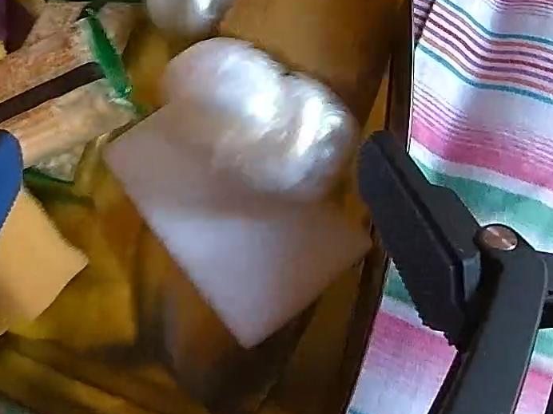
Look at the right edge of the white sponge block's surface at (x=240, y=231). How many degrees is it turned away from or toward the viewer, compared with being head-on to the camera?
Toward by 4°
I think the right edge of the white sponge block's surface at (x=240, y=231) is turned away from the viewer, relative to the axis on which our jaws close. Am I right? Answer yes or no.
No
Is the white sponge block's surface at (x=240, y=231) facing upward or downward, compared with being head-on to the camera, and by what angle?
Up by 13°
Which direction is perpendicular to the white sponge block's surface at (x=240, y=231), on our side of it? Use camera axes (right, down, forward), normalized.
x=0.00, y=-0.28, z=-0.96
